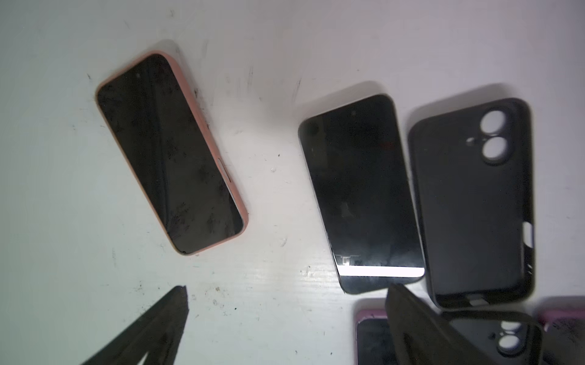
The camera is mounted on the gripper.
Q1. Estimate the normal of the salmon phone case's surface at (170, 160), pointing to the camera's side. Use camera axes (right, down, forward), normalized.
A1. (-0.08, 0.23, -0.97)

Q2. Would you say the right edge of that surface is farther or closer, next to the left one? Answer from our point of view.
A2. Closer

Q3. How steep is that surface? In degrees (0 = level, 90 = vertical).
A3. 1 degree

